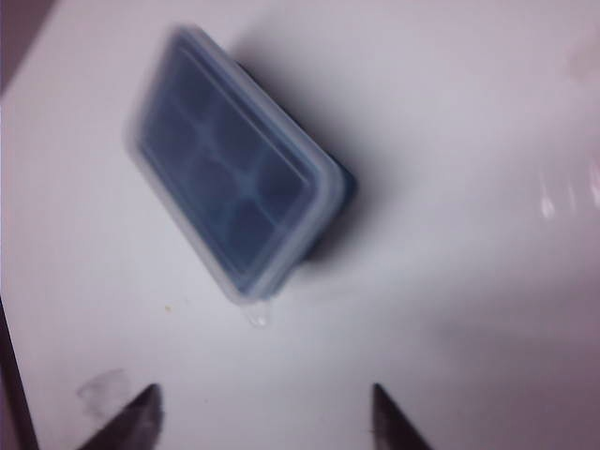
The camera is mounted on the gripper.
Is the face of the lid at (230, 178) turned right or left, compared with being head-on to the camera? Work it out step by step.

Normal (right, down, forward): x=-0.67, y=0.10, z=-0.74
Result: Left.

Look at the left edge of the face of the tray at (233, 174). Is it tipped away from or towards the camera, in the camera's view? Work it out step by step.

Normal (right, down, forward): x=-0.67, y=0.10, z=-0.74
Result: Away.

